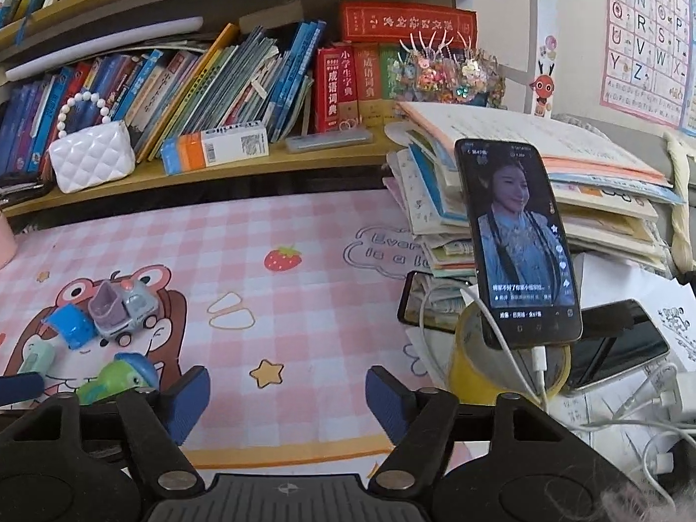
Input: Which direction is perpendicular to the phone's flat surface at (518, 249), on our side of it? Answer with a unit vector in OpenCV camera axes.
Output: x=-0.05, y=-0.41, z=-0.91
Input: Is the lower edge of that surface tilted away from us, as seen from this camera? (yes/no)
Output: no
